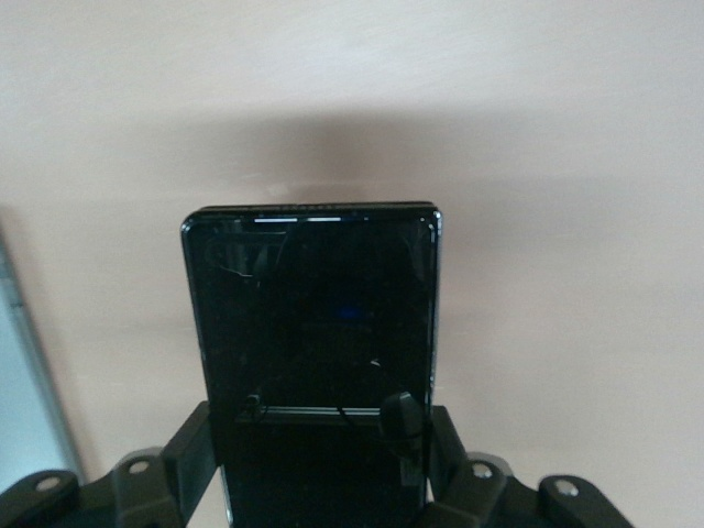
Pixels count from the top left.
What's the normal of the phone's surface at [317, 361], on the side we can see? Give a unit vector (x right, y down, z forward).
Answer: [-0.04, 0.31, -0.95]
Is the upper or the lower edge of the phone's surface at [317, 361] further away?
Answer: lower
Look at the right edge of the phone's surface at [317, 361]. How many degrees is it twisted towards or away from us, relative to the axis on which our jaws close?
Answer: 2 deg towards
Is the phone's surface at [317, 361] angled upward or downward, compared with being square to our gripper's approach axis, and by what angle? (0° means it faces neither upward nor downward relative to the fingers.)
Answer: 12 deg down
